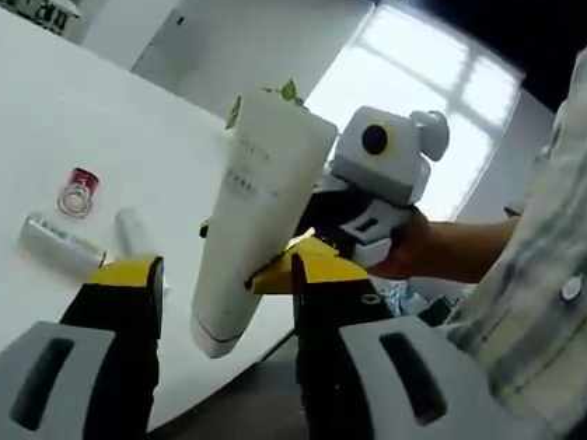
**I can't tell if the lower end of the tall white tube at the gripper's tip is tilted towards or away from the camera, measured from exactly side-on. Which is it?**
Away

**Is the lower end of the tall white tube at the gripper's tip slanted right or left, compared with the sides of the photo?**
Left

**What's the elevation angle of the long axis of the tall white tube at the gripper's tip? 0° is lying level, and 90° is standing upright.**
68°

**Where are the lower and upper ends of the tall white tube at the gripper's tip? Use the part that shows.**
(200, 353) and (291, 100)

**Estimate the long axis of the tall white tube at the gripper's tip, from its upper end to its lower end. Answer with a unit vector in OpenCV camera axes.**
[-0.33, 0.82, 0.46]

